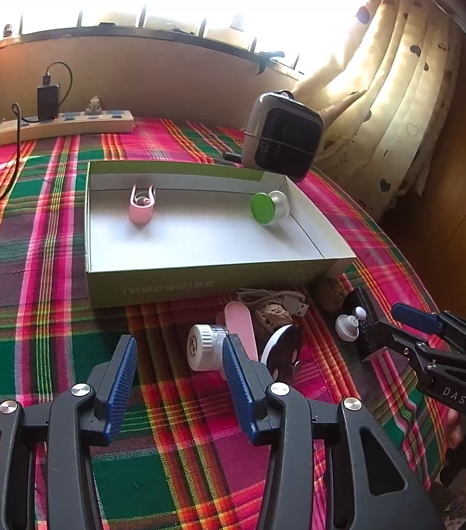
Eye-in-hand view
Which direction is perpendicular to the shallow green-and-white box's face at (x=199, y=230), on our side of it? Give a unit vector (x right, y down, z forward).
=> x=0.35, y=-0.66, z=-0.67
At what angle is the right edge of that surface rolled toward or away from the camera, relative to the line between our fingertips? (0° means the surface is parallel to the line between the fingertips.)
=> 10° away from the camera
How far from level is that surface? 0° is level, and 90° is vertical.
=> 1°
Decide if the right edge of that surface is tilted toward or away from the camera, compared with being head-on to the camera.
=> away from the camera
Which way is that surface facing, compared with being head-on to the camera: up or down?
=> up
